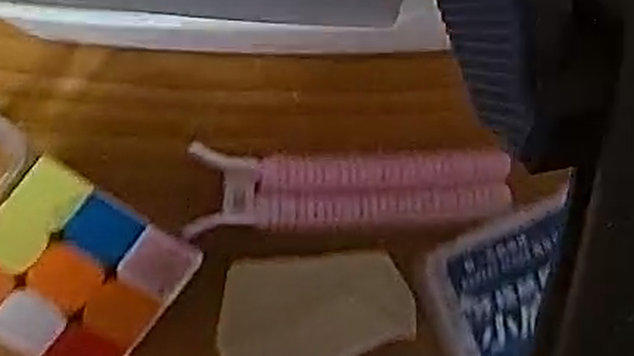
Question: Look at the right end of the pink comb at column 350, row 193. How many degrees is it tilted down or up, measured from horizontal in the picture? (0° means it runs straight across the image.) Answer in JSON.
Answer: {"direction": "up", "degrees": 2}

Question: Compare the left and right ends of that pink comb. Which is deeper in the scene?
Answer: right

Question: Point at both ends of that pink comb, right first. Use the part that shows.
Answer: column 512, row 181 and column 187, row 191

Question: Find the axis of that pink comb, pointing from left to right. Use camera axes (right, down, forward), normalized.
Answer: (0.99, 0.01, 0.15)

